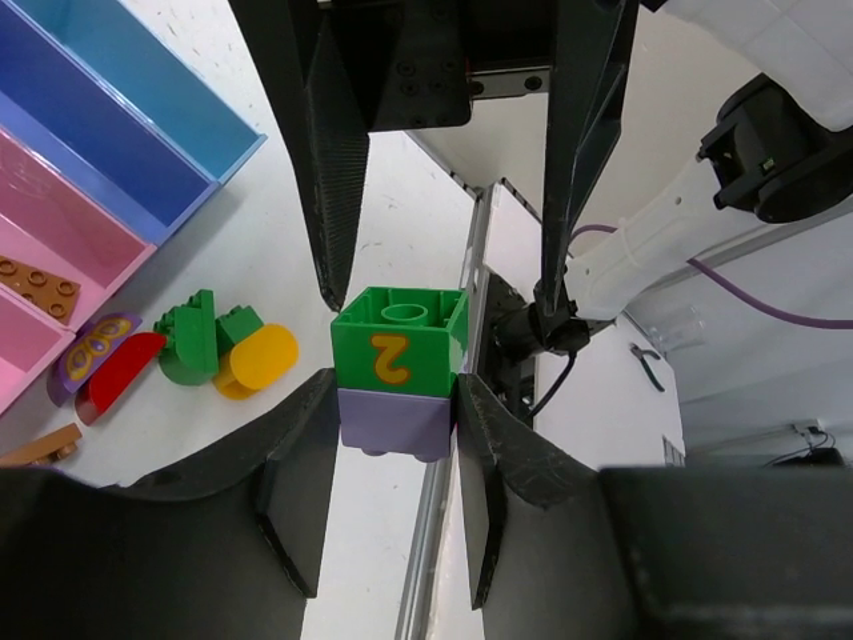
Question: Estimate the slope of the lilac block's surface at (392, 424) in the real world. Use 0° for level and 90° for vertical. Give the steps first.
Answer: Normal (right, down, forward): [-0.21, 0.39, -0.90]
Up: [0.70, -0.37, -0.62]
Result: 75 degrees

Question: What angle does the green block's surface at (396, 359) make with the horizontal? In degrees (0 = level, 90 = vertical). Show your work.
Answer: Normal (right, down, forward): [-0.21, 0.37, -0.91]
Up: [0.70, -0.37, -0.62]
Result: 74 degrees

